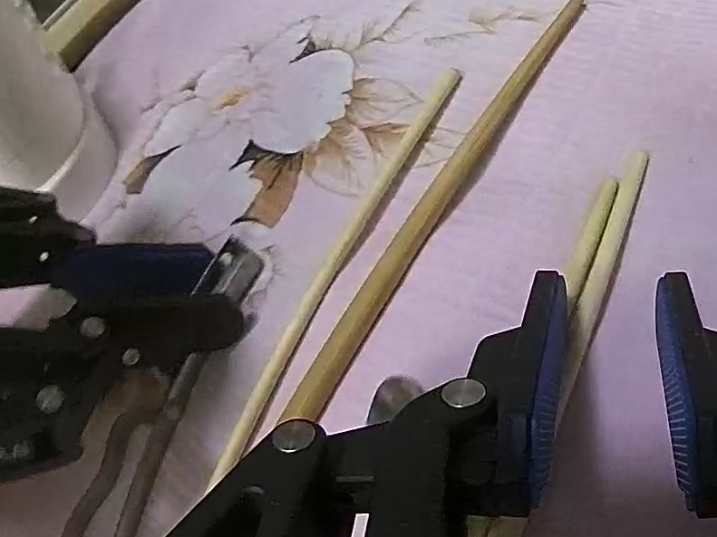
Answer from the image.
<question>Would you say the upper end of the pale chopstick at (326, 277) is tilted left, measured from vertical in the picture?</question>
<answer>nope</answer>
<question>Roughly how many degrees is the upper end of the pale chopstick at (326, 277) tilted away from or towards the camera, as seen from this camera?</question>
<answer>13 degrees away</answer>
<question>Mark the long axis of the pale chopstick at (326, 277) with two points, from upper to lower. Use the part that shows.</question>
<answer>(459, 71) and (216, 490)</answer>
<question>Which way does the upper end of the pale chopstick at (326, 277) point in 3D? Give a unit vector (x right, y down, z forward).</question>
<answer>x=0.51, y=-0.83, z=0.22</answer>
